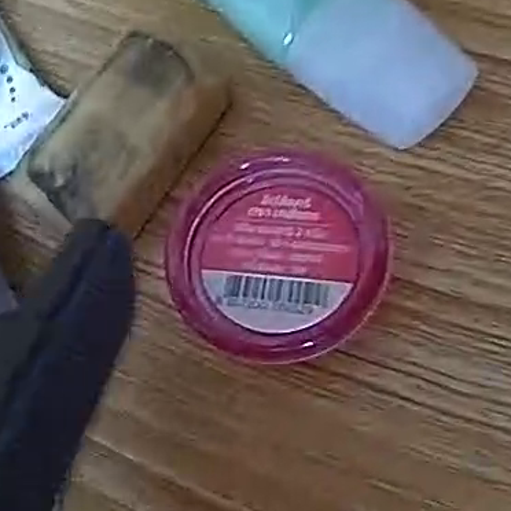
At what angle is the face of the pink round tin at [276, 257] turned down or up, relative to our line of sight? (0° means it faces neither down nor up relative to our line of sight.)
17 deg up

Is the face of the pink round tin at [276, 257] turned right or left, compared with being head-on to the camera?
left

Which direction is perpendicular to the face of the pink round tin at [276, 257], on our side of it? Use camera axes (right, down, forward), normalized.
(-0.24, -0.29, -0.93)

